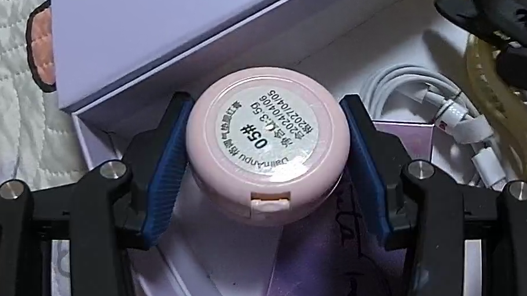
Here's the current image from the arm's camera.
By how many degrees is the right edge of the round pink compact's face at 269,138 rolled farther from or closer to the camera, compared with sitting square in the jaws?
1 deg farther from the camera.

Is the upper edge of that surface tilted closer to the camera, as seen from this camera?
No.

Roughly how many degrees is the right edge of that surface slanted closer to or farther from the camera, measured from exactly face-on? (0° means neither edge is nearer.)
3 deg farther from the camera.

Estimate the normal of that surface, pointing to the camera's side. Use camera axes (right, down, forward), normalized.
(0.03, -0.45, -0.89)

